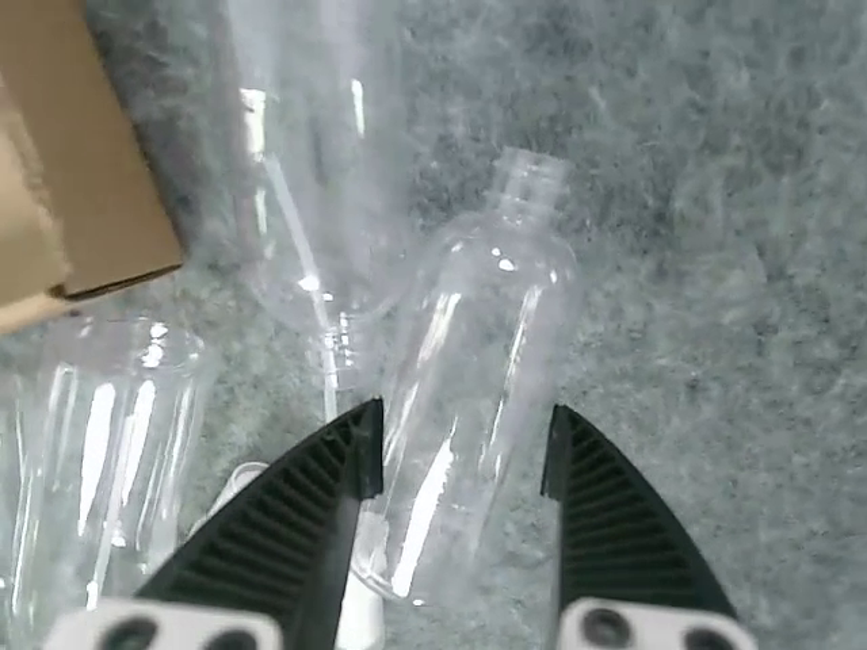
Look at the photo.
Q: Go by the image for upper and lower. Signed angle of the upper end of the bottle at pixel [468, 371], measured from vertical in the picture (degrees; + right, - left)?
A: 17
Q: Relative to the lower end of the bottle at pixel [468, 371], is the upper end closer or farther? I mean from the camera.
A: closer
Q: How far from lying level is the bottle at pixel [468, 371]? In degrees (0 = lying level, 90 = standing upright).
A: 1°
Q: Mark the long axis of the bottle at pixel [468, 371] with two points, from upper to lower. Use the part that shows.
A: [535, 153] and [399, 601]
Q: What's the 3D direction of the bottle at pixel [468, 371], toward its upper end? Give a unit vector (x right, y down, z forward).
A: (0.27, -0.93, -0.24)
